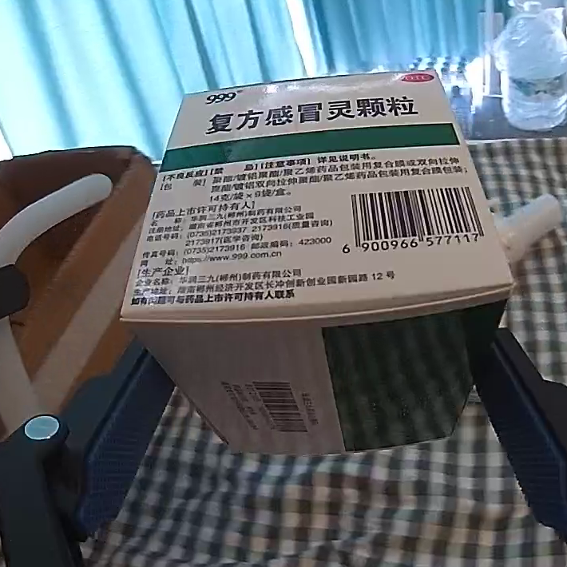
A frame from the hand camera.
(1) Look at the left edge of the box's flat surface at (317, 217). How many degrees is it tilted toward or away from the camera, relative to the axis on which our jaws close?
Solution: away from the camera by 8 degrees
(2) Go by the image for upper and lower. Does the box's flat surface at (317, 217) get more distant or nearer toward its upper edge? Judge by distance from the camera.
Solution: more distant
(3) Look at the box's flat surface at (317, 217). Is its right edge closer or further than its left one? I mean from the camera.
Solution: closer
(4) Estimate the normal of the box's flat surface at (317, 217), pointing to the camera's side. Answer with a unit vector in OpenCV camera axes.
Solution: (-0.21, -0.50, -0.84)
